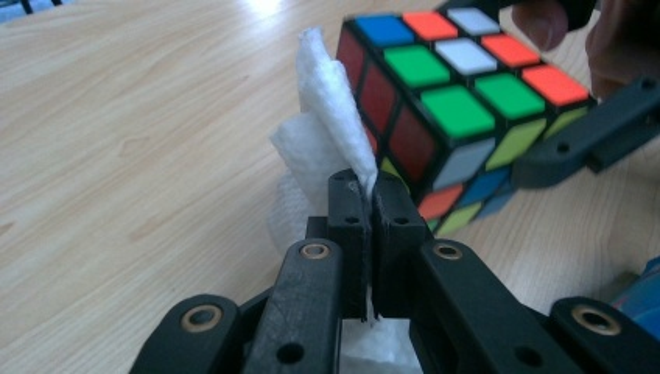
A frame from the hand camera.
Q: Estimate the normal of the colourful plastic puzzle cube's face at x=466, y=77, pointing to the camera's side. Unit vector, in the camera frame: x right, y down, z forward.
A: (0.11, -0.58, -0.81)
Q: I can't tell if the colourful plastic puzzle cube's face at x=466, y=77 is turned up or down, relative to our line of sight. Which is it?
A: Up.
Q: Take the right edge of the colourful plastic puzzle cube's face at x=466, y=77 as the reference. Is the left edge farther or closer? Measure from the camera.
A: Closer.
